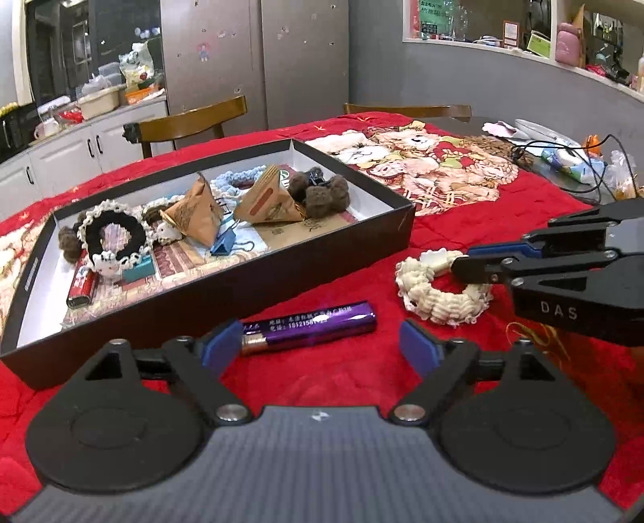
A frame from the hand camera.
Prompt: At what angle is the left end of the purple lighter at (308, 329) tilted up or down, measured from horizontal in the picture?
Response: 11 degrees down.

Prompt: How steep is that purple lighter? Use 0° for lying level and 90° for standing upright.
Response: 0 degrees.

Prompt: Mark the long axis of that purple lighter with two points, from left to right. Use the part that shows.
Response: (239, 342) and (376, 314)

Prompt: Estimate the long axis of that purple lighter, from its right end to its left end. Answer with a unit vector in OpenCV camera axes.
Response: x=-0.97, y=0.17, z=-0.19

